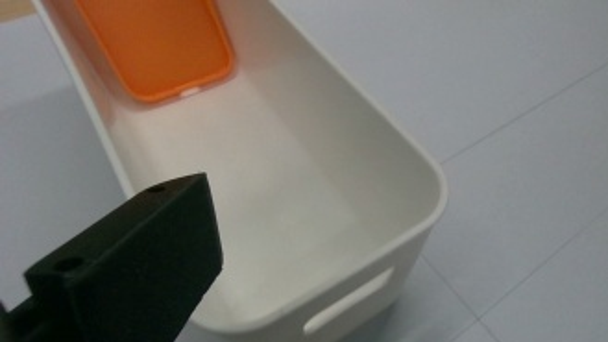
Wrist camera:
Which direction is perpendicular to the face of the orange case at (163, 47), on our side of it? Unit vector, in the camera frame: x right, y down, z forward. [0.36, 0.31, -0.88]
